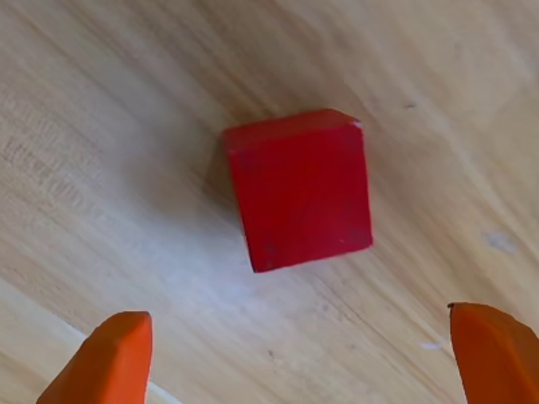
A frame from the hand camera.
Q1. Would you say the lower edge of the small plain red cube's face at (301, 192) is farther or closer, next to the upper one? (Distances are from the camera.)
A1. Farther

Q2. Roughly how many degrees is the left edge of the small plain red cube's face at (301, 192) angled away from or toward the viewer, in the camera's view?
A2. 10° toward the viewer

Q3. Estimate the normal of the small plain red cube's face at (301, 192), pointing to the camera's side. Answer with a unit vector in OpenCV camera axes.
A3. x=0.11, y=0.26, z=-0.96

